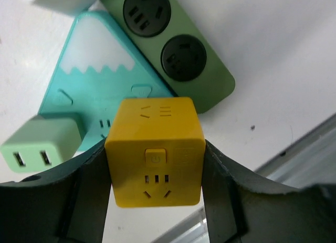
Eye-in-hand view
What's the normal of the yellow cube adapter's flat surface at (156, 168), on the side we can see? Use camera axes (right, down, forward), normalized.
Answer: (0.02, 0.45, -0.89)
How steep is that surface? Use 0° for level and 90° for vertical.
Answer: 8 deg
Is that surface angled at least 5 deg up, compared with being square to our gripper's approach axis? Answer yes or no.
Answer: Yes
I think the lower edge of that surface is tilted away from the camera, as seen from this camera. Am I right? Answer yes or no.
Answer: Yes
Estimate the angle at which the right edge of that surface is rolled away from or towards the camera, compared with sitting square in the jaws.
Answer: Away from the camera by 2 deg
